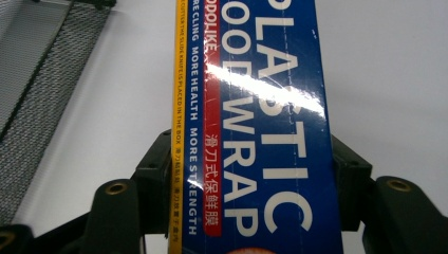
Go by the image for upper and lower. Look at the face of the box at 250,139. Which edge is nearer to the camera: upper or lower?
The lower edge
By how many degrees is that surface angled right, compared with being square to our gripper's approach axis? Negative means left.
-2
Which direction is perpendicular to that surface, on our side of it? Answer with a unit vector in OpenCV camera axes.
x=-0.03, y=-0.23, z=-0.97
